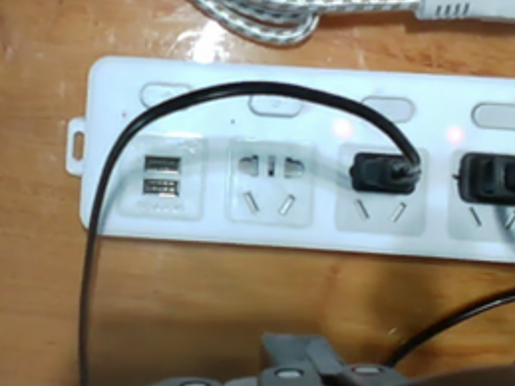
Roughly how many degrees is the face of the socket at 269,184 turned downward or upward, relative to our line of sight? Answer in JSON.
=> {"direction": "down", "degrees": 3}
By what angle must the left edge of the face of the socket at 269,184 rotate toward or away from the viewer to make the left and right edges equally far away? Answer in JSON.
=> {"turn": "away", "degrees": 6}
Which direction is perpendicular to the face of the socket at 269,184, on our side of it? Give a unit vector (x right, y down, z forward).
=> x=0.10, y=0.07, z=-0.99
